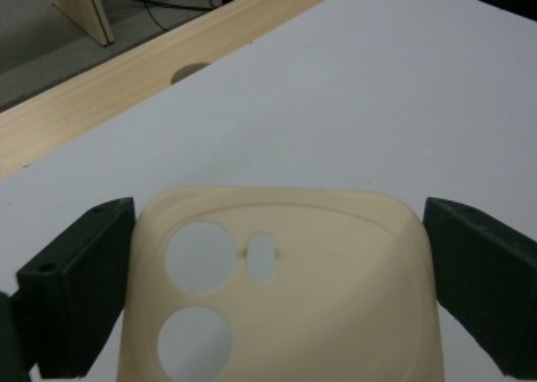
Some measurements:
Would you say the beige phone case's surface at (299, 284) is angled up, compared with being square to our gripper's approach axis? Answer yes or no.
yes
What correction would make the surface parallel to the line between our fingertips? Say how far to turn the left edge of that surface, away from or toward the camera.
turn it 3 degrees toward the camera
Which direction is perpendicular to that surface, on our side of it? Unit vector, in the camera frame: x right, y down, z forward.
[0.00, -0.18, -0.98]
